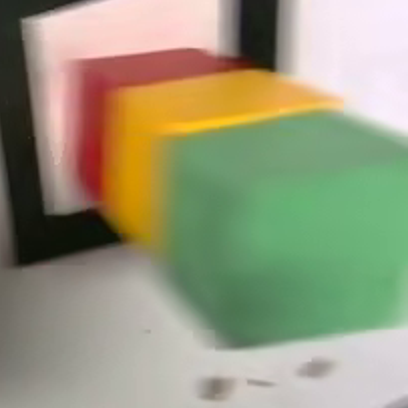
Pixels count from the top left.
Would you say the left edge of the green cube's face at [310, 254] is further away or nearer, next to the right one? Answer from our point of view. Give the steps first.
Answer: Normal (right, down, forward): x=0.34, y=0.31, z=-0.89
Result: Nearer.
